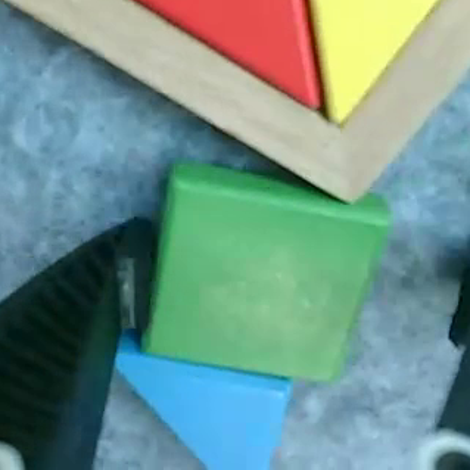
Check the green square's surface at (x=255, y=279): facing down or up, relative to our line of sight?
down

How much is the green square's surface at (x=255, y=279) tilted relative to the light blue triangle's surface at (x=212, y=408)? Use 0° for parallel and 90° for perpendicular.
2 deg

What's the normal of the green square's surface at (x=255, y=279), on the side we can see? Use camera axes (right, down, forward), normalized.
[0.03, 0.52, -0.85]

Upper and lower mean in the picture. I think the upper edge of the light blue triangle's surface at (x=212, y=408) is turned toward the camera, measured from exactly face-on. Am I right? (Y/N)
Y

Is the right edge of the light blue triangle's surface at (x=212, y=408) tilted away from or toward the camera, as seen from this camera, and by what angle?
3 deg toward the camera

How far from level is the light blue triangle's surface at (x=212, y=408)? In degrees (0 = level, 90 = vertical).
2 deg

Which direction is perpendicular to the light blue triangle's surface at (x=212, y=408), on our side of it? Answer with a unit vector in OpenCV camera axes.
[0.00, 0.53, -0.85]

